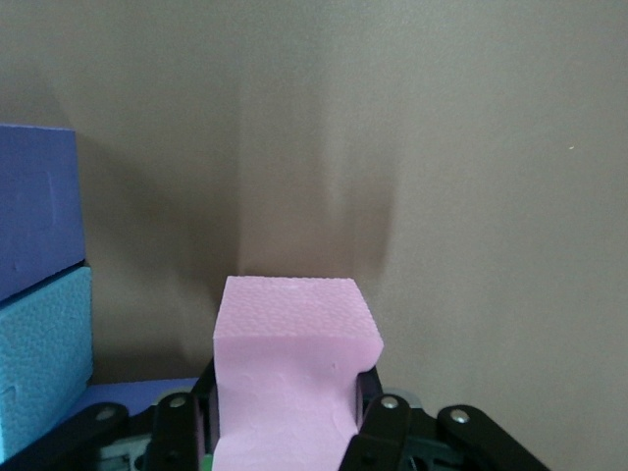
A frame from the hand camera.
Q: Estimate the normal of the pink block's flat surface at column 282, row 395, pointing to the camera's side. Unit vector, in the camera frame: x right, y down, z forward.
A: (0.11, 0.28, -0.96)
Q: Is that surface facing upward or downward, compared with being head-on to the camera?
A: Down.
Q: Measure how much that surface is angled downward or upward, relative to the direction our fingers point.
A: Down by 12°.
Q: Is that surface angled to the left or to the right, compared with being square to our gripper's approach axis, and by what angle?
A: Right by 7°.
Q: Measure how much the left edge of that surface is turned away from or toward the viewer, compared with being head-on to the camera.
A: Toward by 3°.
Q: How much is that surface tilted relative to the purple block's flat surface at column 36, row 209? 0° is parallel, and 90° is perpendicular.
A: 84°.
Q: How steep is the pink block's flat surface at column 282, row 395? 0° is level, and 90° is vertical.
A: 6°.
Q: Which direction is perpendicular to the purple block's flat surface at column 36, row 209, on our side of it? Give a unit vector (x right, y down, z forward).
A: (1.00, 0.06, 0.02)
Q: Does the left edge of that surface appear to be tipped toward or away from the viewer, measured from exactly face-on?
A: Toward.
